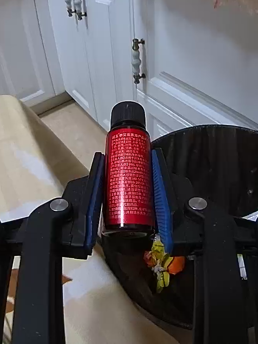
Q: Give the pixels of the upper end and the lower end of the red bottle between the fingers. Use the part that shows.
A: (132, 101) and (125, 237)
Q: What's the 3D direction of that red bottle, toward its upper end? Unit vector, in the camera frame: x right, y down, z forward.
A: (0.04, -0.90, 0.44)
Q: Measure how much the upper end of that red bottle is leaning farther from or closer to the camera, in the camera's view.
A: farther by 29 degrees
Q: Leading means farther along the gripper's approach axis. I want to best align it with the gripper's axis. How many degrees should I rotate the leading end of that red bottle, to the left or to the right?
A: turn it left by 3 degrees
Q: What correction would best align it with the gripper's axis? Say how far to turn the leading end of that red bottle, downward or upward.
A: turn it down by 31 degrees
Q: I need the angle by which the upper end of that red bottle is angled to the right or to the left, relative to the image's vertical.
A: right by 3 degrees
